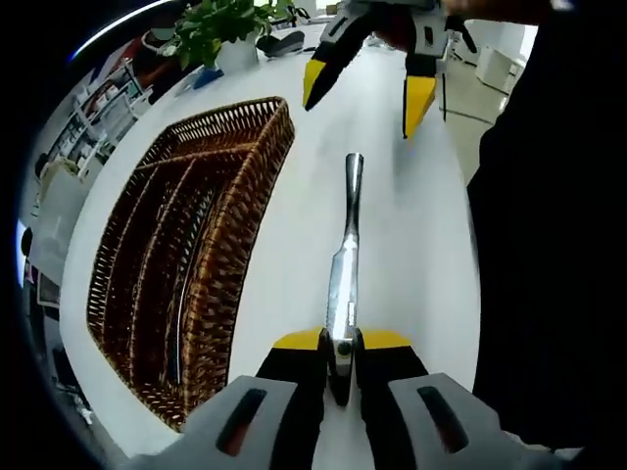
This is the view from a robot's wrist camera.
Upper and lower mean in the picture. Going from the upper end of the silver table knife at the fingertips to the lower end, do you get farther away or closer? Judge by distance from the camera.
Closer.
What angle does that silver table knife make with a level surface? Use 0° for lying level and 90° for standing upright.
3°.
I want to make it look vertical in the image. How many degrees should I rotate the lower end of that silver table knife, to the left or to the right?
Turn it 5° right.
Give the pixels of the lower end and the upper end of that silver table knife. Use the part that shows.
(333, 404) and (355, 153)
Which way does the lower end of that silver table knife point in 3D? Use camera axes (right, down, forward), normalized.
x=-0.15, y=0.88, z=-0.45
